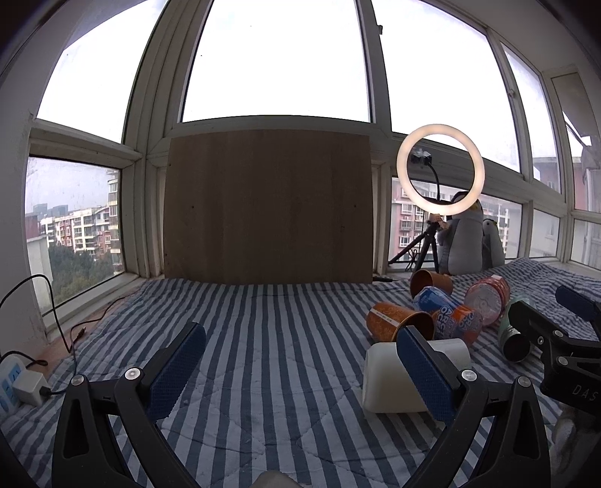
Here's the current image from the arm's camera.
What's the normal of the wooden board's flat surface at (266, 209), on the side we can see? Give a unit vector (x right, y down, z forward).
(0.09, 0.02, -1.00)

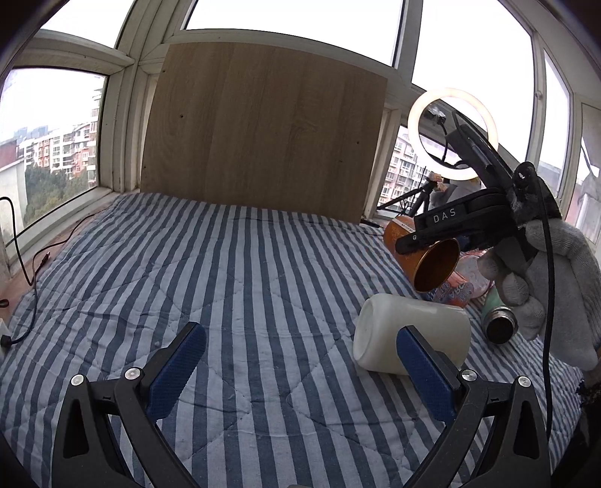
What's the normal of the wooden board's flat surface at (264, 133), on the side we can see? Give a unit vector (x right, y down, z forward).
(0.17, 0.34, -0.93)

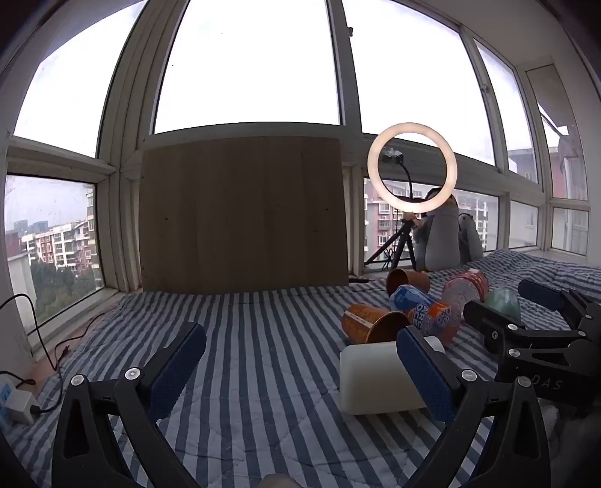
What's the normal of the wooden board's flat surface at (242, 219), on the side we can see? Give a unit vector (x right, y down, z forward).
(0.18, -0.03, -0.98)

